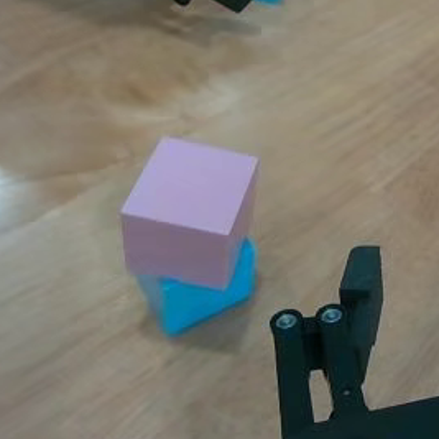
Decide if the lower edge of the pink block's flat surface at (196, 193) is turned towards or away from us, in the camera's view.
Towards us
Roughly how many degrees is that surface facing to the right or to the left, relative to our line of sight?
1° to the left
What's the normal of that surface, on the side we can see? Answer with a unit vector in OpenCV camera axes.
[0.01, -0.57, -0.82]
